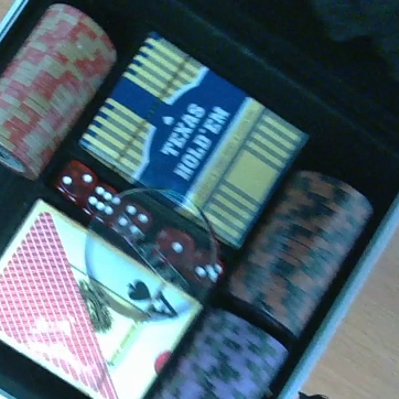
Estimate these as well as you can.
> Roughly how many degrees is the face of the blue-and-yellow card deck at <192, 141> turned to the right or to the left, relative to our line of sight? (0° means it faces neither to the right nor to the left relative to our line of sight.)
18 degrees to the right.
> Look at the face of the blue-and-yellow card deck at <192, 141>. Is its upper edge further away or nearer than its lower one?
Further away.
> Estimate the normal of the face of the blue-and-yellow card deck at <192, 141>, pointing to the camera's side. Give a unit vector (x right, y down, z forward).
(0.32, -0.16, -0.93)
